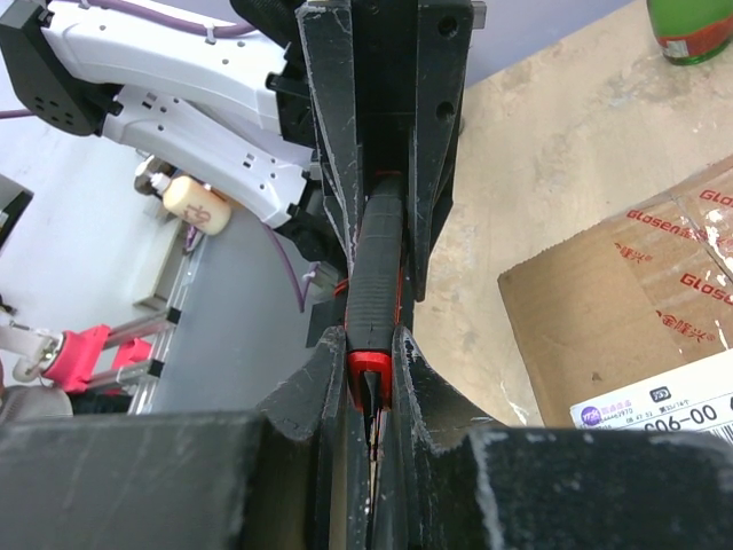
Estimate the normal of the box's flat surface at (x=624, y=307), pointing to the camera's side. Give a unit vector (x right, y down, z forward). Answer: [-0.66, -0.43, -0.61]
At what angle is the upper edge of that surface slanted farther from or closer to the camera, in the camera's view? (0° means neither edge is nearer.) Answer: 23° farther from the camera.
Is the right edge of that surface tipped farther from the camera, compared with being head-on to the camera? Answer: No.
